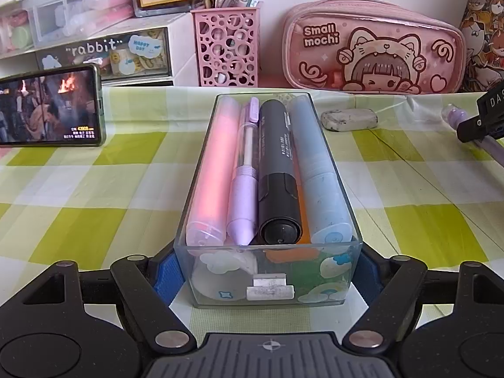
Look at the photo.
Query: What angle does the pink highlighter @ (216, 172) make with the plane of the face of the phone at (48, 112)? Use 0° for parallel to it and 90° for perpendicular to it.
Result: 74 degrees
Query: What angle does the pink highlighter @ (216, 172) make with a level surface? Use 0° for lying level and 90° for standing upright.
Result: 2 degrees
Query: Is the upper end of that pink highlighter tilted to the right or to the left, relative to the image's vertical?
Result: right
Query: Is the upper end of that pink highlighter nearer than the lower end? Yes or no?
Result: no
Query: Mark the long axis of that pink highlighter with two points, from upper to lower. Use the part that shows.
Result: (232, 97) and (202, 248)
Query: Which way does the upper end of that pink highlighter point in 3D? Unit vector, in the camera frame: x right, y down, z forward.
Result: x=0.03, y=-0.63, z=0.78
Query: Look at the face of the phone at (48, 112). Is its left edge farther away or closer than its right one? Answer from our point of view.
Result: farther away
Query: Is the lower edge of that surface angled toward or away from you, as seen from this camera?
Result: away
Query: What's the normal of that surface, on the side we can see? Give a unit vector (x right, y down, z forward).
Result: x=-0.09, y=0.39, z=-0.92
